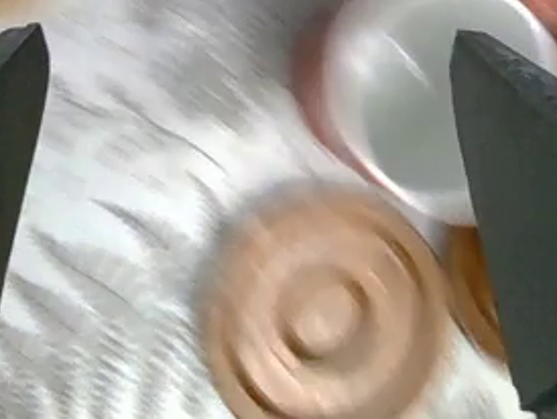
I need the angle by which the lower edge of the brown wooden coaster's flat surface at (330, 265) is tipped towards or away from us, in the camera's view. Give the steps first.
Normal (right, down, forward): (0.24, 0.17, -0.96)
Result: away by 13 deg
